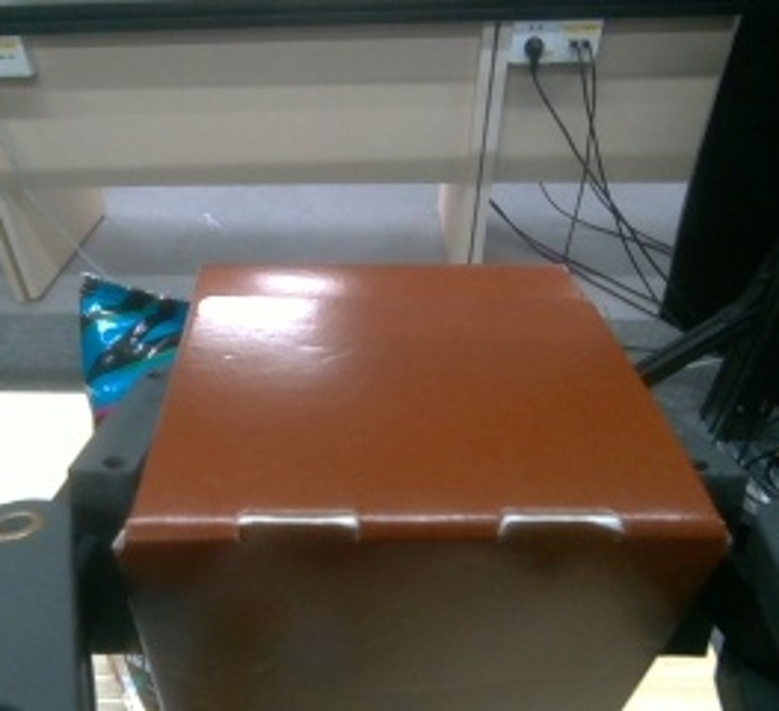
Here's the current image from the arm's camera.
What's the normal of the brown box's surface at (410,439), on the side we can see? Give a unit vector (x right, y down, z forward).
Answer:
(0.09, -0.78, -0.62)
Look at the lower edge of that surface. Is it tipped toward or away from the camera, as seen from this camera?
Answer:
Toward
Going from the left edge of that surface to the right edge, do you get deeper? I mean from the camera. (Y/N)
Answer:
Y
